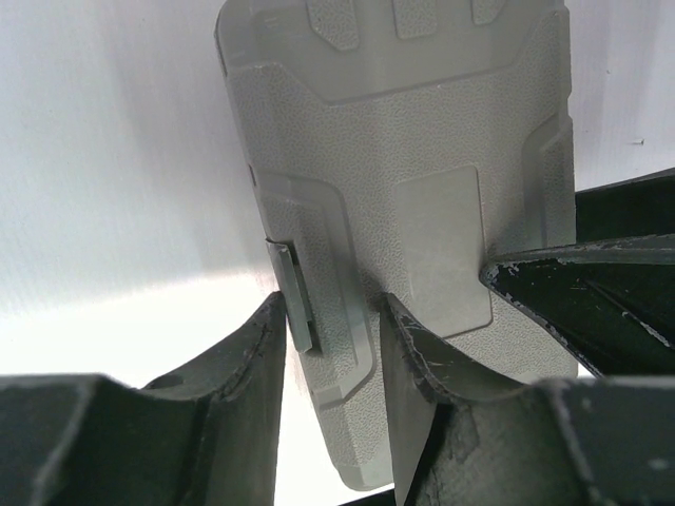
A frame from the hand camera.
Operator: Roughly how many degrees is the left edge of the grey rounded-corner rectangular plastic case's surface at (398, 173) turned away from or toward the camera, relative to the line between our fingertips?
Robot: toward by 13°
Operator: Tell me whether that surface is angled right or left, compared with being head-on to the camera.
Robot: right
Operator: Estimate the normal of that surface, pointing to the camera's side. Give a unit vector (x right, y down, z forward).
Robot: x=0.22, y=0.26, z=-0.94
